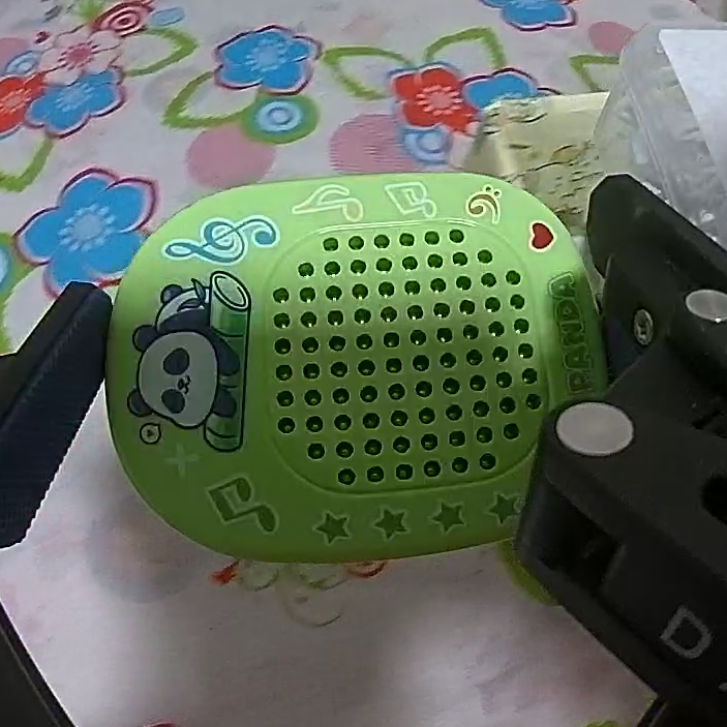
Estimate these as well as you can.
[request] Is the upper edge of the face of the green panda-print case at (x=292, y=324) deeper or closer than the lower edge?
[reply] Deeper
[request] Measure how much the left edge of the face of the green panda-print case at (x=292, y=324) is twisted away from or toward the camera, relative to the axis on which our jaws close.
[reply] 1 degree toward
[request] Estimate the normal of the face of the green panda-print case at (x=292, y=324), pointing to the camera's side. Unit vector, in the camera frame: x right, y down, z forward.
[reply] x=0.04, y=-0.18, z=-0.98
